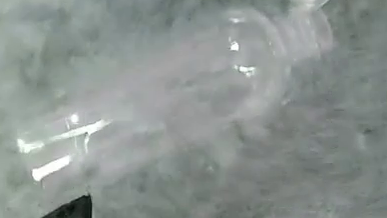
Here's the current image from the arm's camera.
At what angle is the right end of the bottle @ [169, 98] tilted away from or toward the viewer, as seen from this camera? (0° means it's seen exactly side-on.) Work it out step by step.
Ends: right [326, 20]; left [26, 168]
Axis, left to right (right, down, forward): x=0.90, y=-0.43, z=-0.05
Result: toward the viewer by 6°

